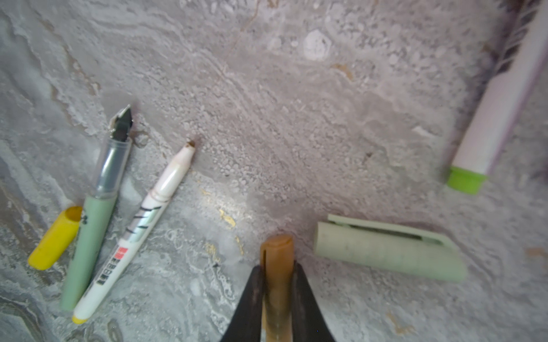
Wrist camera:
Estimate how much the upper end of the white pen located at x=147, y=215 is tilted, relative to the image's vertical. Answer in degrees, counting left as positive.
-33
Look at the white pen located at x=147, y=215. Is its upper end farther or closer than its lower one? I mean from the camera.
closer
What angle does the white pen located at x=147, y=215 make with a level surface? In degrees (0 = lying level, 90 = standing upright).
2°
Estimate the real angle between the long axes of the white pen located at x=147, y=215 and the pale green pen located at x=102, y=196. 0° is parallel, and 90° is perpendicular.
11°
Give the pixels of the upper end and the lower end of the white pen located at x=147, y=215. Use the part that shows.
x=194, y=143 and x=77, y=323
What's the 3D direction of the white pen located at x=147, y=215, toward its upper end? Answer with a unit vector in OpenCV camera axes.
[0.63, -0.74, -0.23]
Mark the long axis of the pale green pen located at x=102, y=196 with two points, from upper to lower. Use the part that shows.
x=129, y=105 and x=67, y=311
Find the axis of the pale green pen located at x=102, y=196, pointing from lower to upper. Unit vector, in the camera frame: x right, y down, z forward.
[0.46, -0.85, -0.24]
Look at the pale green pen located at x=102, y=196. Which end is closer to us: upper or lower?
the upper end
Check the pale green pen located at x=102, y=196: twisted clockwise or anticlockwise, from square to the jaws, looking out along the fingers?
clockwise
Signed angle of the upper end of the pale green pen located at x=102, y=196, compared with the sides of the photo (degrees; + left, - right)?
-17
